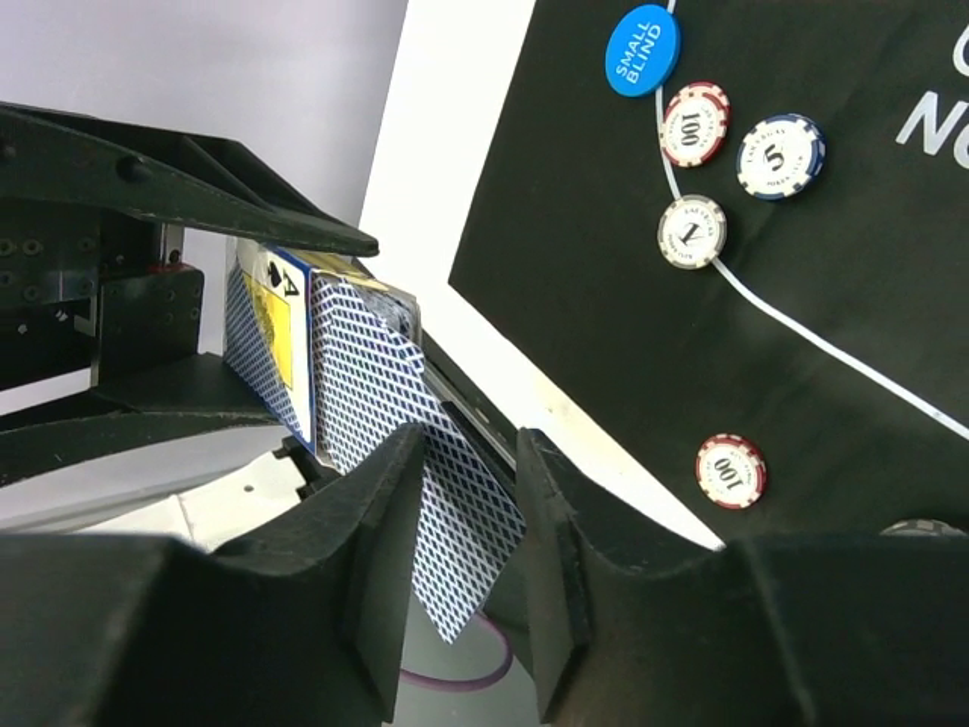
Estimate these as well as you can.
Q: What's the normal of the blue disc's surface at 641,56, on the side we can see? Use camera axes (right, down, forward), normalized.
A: x=-0.75, y=0.13, z=-0.65
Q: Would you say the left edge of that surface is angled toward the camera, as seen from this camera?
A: no
